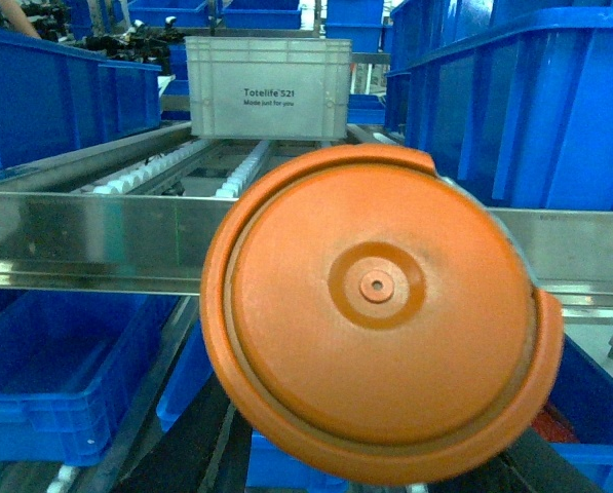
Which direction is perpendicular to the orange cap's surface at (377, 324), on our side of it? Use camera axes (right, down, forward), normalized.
(0.06, -0.06, -1.00)
